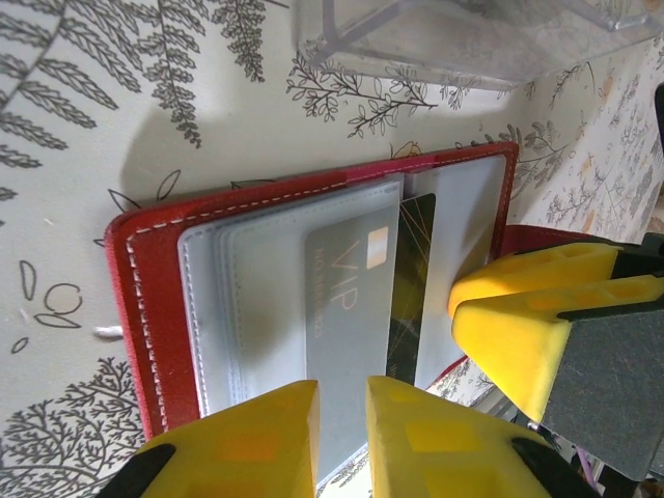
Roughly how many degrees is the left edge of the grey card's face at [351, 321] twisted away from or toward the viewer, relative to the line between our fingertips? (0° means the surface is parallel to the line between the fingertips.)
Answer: Toward by 45 degrees
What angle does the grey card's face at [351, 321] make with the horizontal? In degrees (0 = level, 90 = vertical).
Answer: 1 degree
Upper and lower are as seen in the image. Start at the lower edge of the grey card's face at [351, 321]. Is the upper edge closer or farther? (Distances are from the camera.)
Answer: Closer
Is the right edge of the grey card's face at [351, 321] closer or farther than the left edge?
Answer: Farther
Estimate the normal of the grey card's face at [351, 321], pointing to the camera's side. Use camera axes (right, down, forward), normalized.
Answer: [0.69, 0.28, -0.66]
